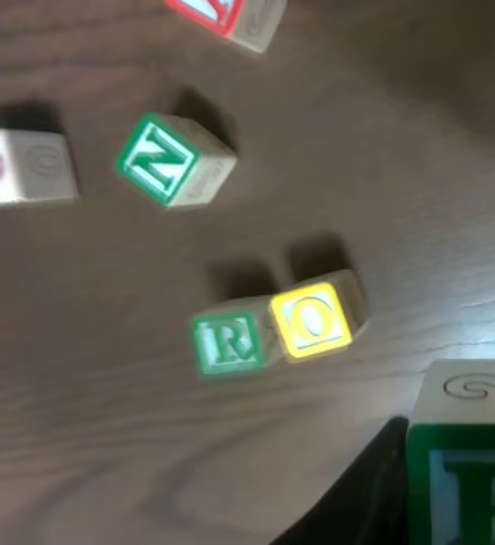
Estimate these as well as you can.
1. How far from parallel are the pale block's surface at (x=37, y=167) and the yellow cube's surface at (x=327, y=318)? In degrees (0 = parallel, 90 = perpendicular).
90°
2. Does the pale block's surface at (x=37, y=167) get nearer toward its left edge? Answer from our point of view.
Yes
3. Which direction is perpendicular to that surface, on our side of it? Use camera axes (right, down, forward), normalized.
x=0.87, y=-0.04, z=-0.50
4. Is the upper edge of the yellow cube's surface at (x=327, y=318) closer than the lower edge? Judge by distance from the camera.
Yes
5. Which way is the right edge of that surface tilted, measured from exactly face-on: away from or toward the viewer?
Toward
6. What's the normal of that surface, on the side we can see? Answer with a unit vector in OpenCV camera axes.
x=-0.49, y=0.18, z=-0.85
